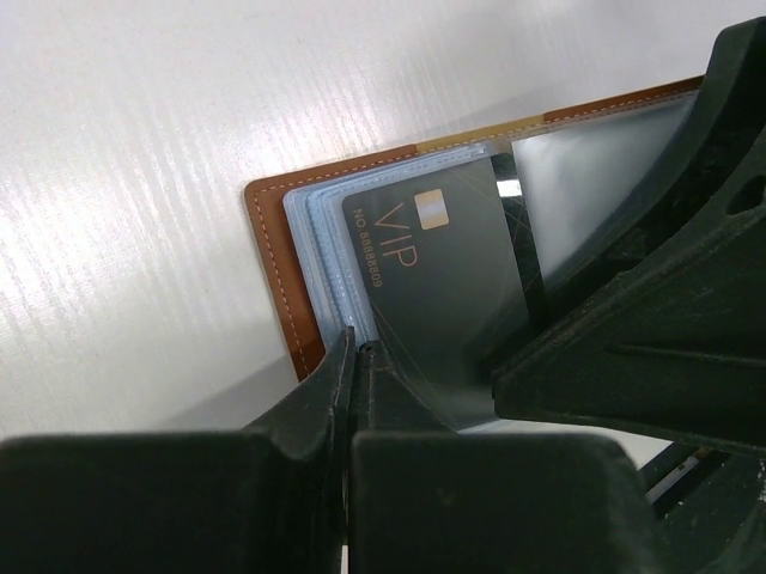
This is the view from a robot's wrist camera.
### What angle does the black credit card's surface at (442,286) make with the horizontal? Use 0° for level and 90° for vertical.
18 degrees

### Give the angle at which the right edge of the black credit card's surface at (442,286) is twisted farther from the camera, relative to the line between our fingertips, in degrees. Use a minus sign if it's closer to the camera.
7

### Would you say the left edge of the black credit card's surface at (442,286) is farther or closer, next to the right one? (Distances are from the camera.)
Closer

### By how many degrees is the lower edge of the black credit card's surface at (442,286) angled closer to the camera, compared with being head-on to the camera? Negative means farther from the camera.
-9

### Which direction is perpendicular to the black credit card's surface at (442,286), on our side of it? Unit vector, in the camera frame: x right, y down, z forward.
x=0.11, y=0.15, z=-0.98

